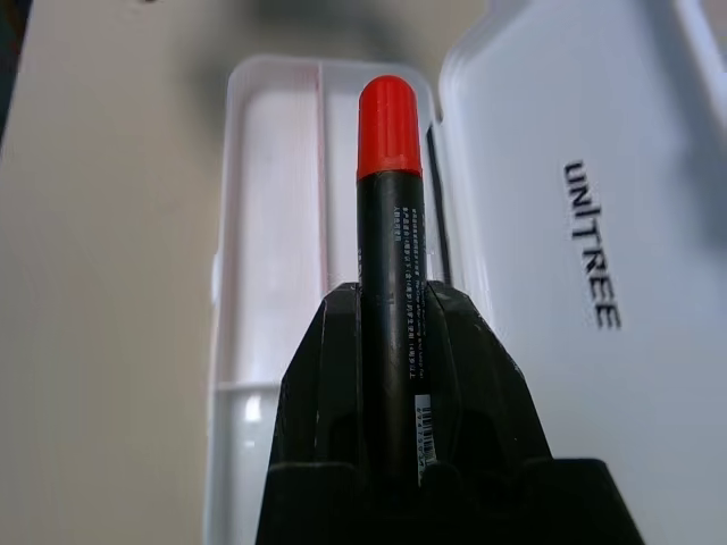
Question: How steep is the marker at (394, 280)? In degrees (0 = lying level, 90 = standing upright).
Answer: 2 degrees.

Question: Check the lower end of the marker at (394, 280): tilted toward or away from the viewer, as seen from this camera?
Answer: Toward.

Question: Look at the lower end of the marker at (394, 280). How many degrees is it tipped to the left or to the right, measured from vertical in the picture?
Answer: Right by 1 degree.

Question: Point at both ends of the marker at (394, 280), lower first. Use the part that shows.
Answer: (399, 488) and (388, 76)

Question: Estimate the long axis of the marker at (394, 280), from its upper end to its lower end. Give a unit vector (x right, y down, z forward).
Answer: x=0.00, y=0.96, z=-0.28

